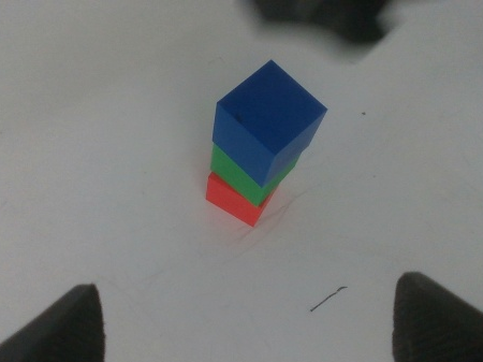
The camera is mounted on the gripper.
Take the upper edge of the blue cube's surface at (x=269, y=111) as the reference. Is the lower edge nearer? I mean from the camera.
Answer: yep
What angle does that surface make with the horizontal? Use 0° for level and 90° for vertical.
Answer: 8 degrees
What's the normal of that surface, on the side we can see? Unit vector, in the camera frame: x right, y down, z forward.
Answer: x=0.11, y=-0.32, z=-0.94
